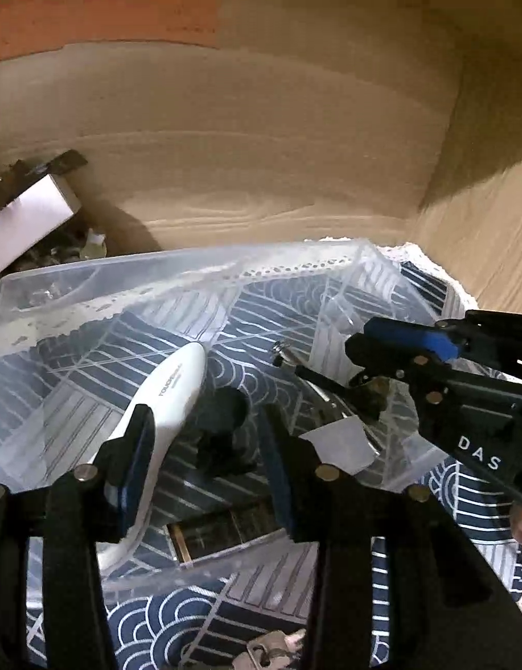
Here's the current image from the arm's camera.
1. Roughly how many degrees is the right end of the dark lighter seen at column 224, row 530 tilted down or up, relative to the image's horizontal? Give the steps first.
Ends: right column 275, row 510; left column 172, row 546
Result: 19 deg up
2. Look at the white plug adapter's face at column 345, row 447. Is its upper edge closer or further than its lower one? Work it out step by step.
Normal (right, down, forward): (0.12, -0.65, -0.75)
Result: Further
